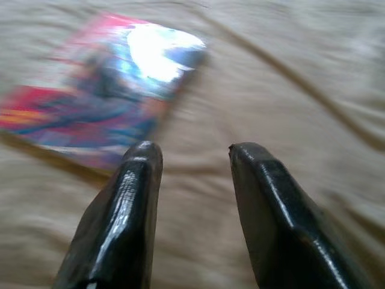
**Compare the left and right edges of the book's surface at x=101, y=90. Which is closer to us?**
right

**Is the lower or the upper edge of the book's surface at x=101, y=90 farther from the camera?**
upper

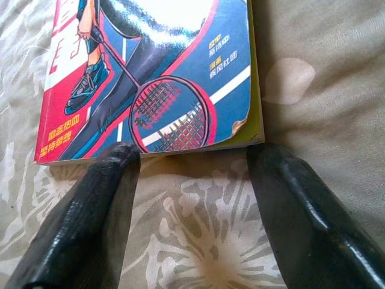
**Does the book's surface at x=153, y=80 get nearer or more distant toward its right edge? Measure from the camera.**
nearer

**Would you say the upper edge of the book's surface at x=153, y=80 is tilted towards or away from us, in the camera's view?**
away

